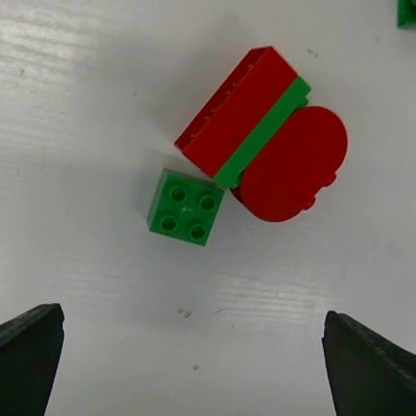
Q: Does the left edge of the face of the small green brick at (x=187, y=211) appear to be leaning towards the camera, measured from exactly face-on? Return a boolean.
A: true
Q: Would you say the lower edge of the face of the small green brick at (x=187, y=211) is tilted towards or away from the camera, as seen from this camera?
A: away from the camera
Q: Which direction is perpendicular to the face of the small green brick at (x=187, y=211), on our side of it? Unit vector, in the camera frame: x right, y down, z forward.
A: x=0.20, y=0.23, z=-0.95
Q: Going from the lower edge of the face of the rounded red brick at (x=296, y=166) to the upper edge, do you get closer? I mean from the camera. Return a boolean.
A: true
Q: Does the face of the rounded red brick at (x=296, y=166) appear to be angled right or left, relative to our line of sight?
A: right
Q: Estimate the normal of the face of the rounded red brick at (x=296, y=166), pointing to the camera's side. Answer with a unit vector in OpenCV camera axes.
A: x=0.20, y=0.26, z=-0.95
